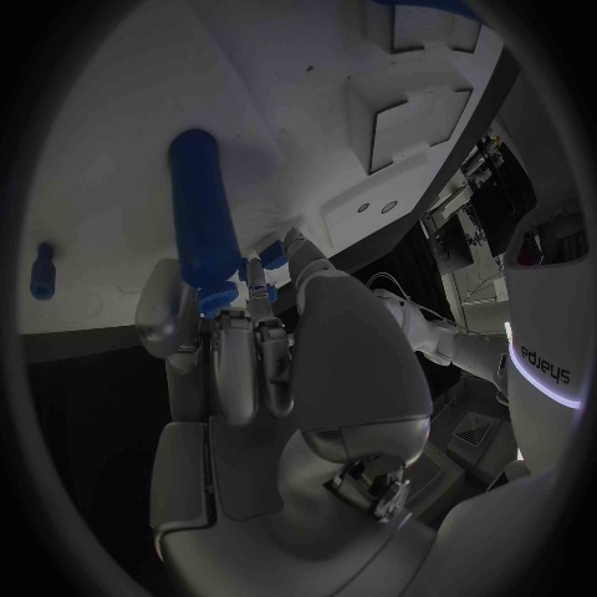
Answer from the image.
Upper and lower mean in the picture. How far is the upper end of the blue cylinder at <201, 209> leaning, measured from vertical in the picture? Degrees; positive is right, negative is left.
-9
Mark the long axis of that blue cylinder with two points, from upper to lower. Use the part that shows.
<191, 130> and <216, 284>
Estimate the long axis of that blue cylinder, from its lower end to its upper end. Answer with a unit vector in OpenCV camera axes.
[-0.37, -0.93, 0.06]
